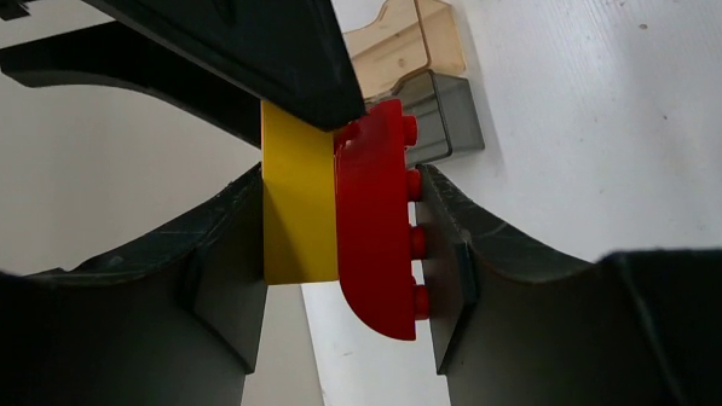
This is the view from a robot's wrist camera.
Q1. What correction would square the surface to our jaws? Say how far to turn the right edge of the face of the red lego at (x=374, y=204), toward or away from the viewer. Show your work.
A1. Normal (right, down, forward): x=-0.01, y=-0.08, z=-1.00
Line between the fingertips: x=1.00, y=-0.01, z=-0.01
Result: 0 degrees.

